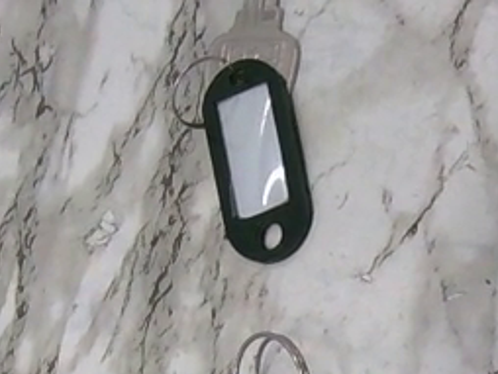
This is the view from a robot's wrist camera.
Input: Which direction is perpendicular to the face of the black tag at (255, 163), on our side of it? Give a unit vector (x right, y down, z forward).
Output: (-0.55, -0.34, -0.76)
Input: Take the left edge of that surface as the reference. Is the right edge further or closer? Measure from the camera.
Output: Closer.
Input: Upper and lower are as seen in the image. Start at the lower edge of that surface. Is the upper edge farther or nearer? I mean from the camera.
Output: Farther.
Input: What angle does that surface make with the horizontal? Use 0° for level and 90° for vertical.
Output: 3 degrees.
